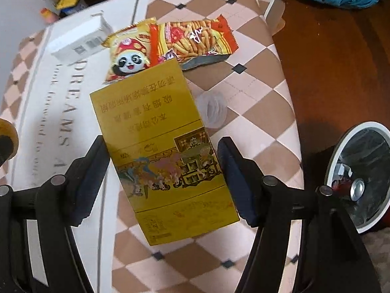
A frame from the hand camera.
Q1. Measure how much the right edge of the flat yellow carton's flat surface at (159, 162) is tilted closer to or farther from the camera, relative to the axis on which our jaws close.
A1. Closer by 7 degrees.

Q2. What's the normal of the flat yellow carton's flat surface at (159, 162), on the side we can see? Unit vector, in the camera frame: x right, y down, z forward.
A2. (0.04, 0.04, -1.00)

